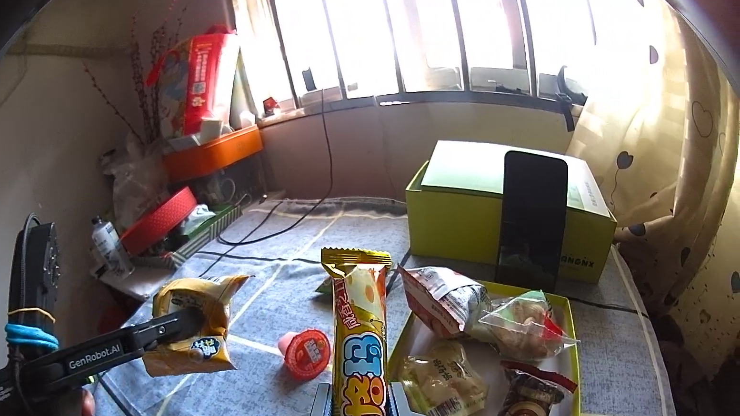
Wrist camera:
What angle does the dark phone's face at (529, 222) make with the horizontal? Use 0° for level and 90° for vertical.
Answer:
69°
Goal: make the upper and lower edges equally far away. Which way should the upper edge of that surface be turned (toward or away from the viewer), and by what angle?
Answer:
turn it 4° away from the viewer
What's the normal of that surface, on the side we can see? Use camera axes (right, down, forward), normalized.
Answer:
x=-0.45, y=0.05, z=-0.89
